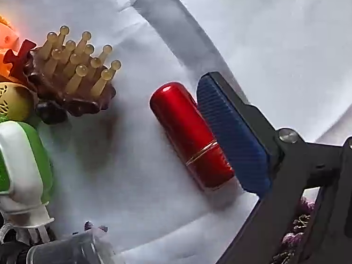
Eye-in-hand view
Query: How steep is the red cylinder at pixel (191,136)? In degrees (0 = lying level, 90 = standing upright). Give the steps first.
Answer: Ends: lower (218,186); upper (162,85)
Axis, upper to lower (right, down, forward): x=0.47, y=0.86, z=-0.19
Up: x=-0.16, y=-0.07, z=-0.99
Result: 3°.
